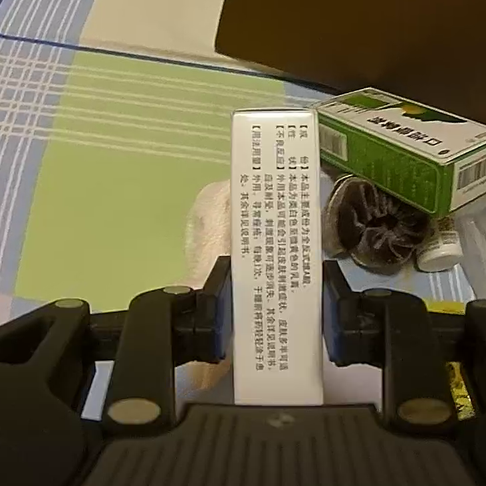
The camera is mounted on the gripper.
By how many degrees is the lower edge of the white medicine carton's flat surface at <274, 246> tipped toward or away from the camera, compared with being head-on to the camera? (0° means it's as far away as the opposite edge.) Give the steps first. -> Normal (right, down, forward): x=-0.07, y=0.00, z=-1.00
Result: 0 deg.
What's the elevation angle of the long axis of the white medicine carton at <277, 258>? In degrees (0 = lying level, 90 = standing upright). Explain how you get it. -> Ends: upper <271, 109>; lower <285, 406>
Axis, lower to upper (right, down, forward): x=-0.04, y=-1.00, z=0.00
Up: x=0.19, y=-0.36, z=-0.92
Result: 20 deg.
